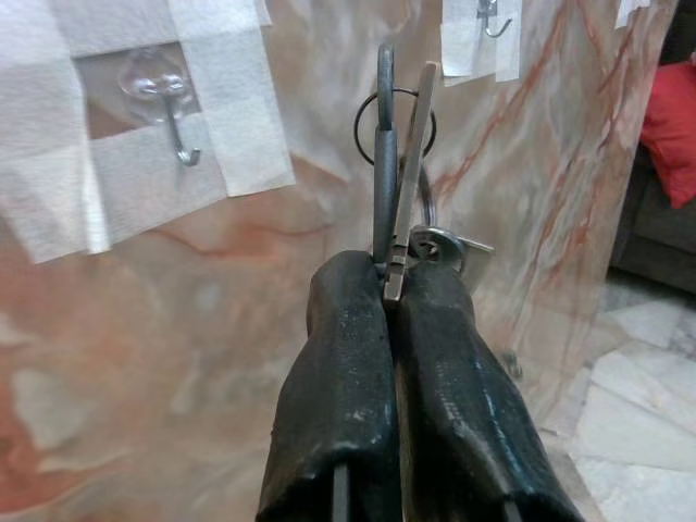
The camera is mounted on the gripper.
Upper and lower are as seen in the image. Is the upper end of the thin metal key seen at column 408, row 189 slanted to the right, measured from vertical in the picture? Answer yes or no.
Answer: Yes.
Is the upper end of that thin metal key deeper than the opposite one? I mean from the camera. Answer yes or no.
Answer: Yes.
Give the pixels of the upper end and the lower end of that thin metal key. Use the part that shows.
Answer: column 430, row 62 and column 388, row 305
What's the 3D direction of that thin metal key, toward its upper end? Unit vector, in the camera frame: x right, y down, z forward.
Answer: x=0.19, y=-0.96, z=0.21
